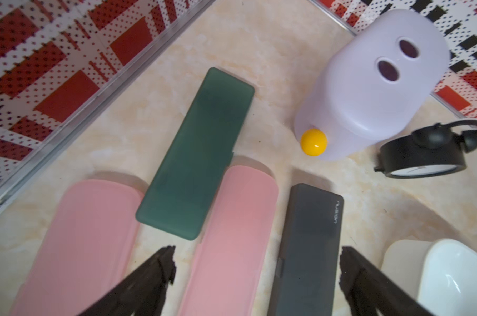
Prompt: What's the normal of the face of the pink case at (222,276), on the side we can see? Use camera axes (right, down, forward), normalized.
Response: x=0.12, y=-0.23, z=-0.97

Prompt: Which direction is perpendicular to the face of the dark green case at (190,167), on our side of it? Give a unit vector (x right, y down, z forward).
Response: x=0.21, y=-0.18, z=-0.96

